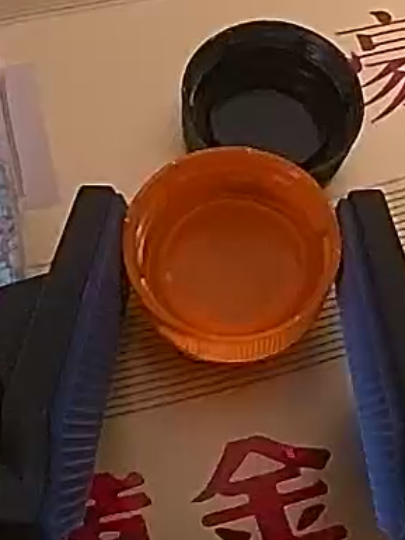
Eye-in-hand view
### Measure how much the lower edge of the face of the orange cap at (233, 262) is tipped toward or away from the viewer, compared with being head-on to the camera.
Away by 2°.

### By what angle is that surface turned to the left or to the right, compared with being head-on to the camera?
Right by 6°.

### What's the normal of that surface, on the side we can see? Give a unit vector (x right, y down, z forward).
[0.07, 0.04, -1.00]

